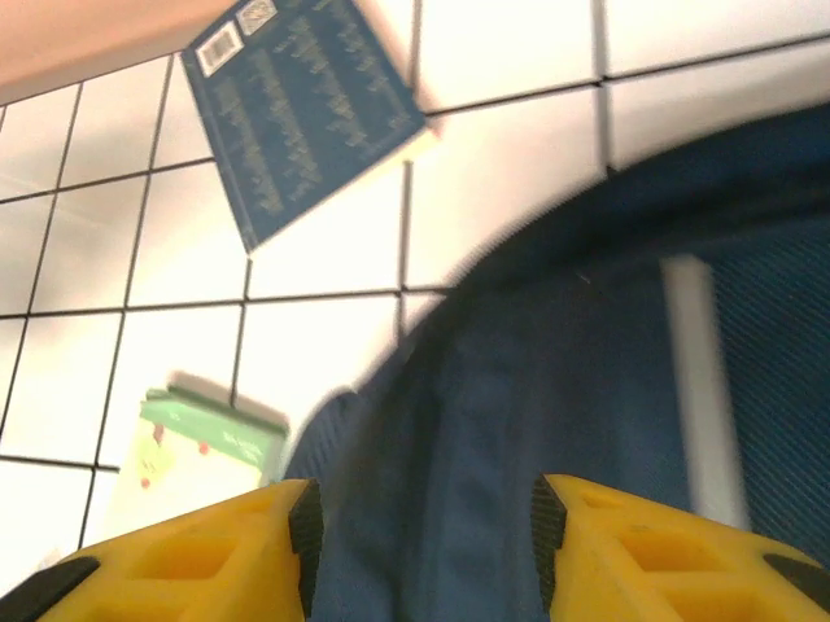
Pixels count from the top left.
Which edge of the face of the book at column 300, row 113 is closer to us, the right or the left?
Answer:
The right edge.
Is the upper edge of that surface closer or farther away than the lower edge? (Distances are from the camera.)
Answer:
Farther away.
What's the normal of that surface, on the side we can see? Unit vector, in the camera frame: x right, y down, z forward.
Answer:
x=-0.39, y=-0.22, z=-0.89
